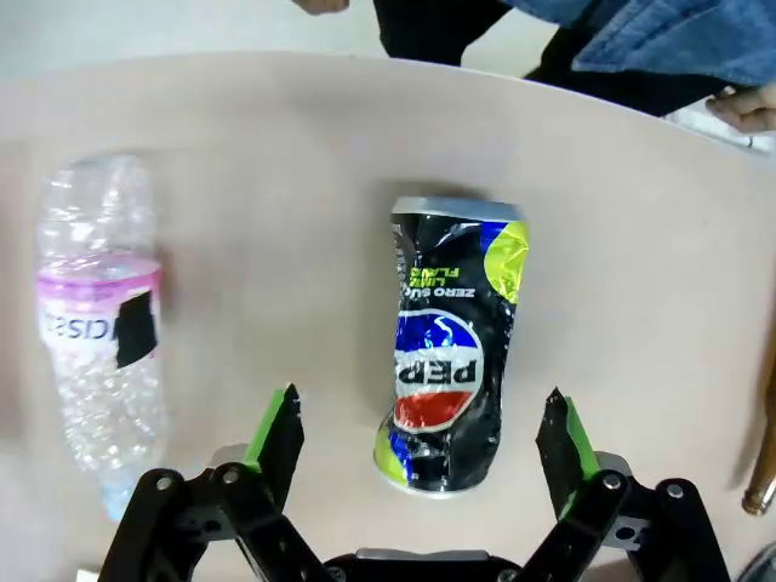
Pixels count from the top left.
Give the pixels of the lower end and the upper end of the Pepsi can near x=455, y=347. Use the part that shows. x=434, y=494 and x=470, y=198
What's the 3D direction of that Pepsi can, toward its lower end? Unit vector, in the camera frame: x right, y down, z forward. x=-0.07, y=0.97, z=0.22
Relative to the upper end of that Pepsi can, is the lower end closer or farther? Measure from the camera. farther
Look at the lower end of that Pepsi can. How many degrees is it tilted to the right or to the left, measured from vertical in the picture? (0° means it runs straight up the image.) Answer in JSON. {"direction": "left", "degrees": 7}
